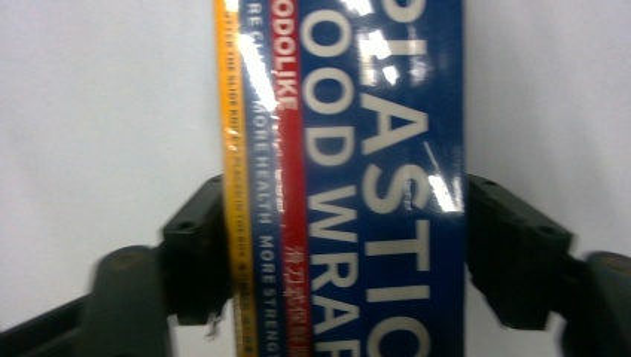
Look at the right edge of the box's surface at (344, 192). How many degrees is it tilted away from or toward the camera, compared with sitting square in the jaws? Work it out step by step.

Normal (right, down, forward): (0.01, 0.08, -1.00)
Line between the fingertips: (1.00, 0.01, 0.01)
Result: 0 degrees.

